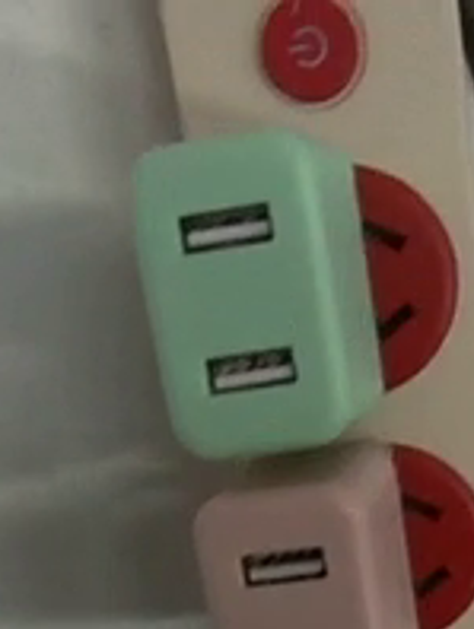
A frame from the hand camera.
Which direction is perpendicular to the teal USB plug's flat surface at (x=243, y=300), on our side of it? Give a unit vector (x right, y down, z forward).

x=-0.14, y=0.10, z=-0.98

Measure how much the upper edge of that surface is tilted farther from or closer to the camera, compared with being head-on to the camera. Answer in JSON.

{"direction": "closer", "degrees": 5}

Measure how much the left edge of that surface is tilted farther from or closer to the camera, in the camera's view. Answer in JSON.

{"direction": "farther", "degrees": 8}

